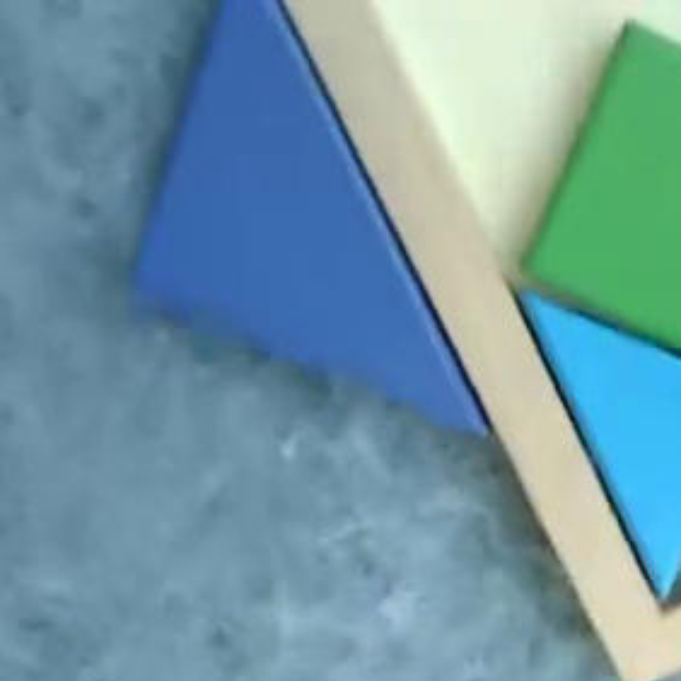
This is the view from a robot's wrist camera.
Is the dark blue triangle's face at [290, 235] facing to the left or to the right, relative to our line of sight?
left
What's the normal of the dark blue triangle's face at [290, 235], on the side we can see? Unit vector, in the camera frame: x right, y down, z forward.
x=-0.18, y=0.06, z=-0.98
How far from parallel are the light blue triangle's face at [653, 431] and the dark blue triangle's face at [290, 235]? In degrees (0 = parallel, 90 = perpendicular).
2 deg
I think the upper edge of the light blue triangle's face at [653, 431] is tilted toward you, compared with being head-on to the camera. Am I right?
yep
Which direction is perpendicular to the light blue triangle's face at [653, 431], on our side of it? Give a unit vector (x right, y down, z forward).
x=-0.20, y=0.08, z=-0.98
